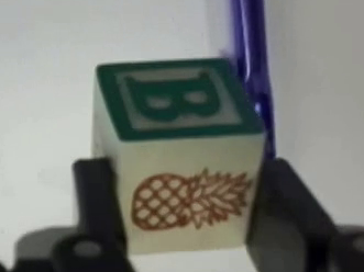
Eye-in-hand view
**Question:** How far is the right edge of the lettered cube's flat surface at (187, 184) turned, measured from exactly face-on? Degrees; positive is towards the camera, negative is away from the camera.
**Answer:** -15

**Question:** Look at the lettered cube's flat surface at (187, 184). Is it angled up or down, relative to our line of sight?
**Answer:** down

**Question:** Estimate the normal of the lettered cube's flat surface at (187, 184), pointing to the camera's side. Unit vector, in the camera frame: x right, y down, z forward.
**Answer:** x=0.21, y=0.57, z=-0.80

